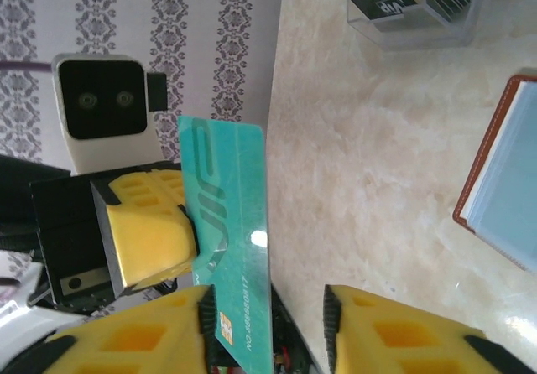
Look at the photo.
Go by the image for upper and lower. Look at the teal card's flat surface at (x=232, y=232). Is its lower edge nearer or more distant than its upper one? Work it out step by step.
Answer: Normal (right, down, forward): (-0.79, 0.22, -0.57)
Result: more distant
